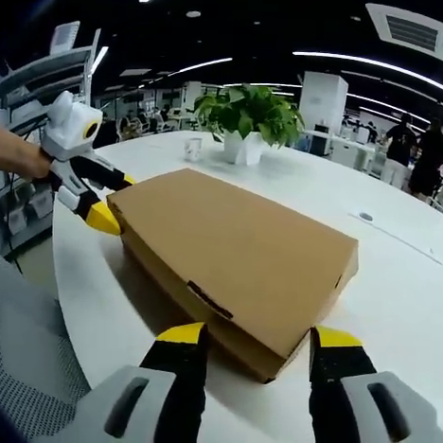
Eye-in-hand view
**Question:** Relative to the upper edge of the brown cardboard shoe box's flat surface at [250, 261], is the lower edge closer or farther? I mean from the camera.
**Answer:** Closer.

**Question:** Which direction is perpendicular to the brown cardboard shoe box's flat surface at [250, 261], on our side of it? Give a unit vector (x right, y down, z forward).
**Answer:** [-0.04, -0.84, -0.54]

